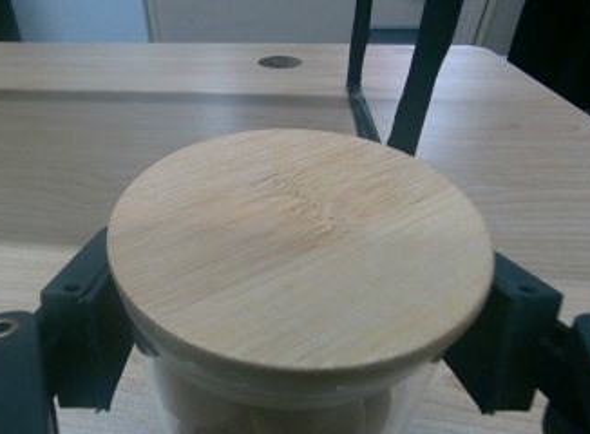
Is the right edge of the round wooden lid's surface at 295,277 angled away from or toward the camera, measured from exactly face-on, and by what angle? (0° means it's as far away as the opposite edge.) Away by 6°
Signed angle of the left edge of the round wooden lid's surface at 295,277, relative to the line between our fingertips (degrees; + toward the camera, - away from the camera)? -1
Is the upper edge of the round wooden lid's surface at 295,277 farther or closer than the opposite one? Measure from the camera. Farther
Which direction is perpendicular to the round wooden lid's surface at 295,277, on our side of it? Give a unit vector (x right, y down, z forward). x=0.07, y=-0.78, z=-0.63
